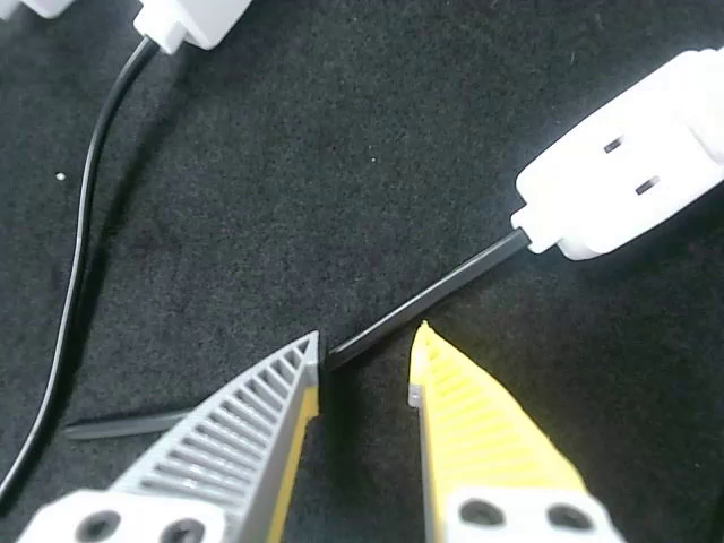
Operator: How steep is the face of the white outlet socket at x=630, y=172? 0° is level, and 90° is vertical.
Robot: 9°
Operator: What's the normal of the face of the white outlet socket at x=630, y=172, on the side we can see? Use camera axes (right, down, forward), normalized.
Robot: x=-0.16, y=0.01, z=-0.99
